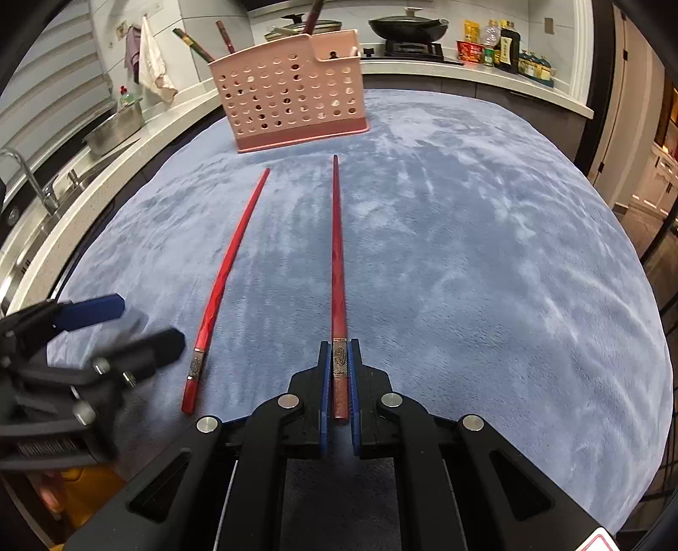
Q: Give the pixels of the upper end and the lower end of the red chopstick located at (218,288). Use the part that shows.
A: (268,168) and (187,414)
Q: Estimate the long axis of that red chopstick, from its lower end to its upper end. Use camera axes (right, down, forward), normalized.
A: [0.03, -0.79, 0.61]
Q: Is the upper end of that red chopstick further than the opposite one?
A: Yep
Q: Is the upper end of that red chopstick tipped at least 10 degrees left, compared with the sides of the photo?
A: Nope
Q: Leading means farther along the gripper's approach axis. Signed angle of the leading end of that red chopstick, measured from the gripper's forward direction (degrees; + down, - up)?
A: -39
